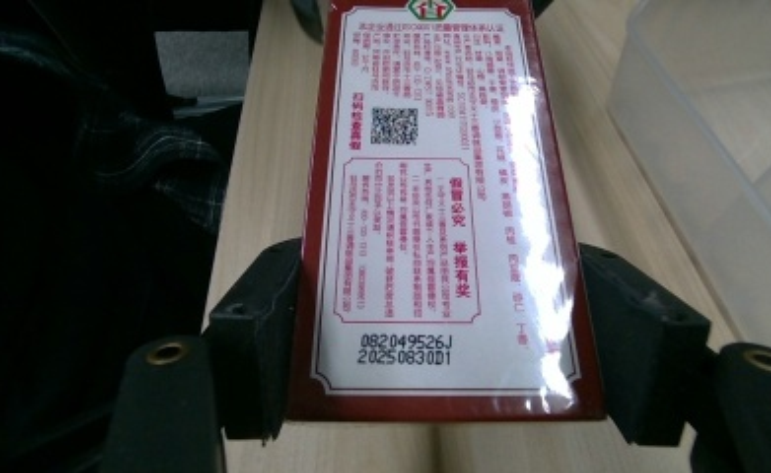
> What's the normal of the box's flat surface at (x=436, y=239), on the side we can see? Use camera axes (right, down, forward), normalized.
[0.00, -0.42, -0.91]
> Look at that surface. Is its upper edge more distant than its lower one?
Yep
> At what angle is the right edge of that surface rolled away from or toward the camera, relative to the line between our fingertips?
0°
